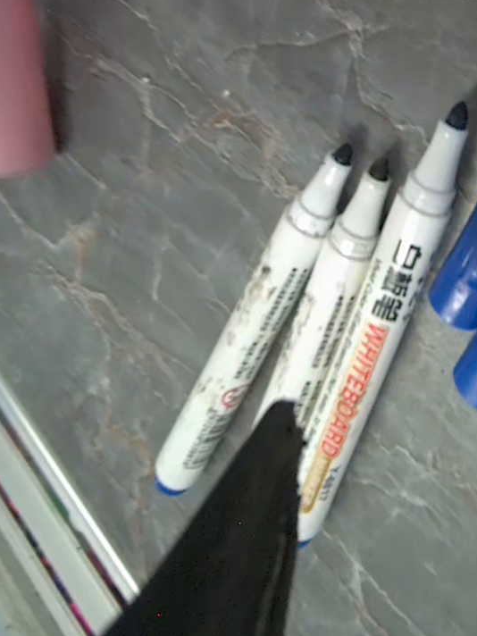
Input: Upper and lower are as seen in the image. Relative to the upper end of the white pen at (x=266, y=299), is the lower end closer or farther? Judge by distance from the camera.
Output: farther
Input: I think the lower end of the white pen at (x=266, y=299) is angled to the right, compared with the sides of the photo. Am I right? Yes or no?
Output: no
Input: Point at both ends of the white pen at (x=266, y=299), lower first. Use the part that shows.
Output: (x=165, y=492) and (x=348, y=144)
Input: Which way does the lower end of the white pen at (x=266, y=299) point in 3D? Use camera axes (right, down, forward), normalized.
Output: [-0.35, 0.66, 0.67]
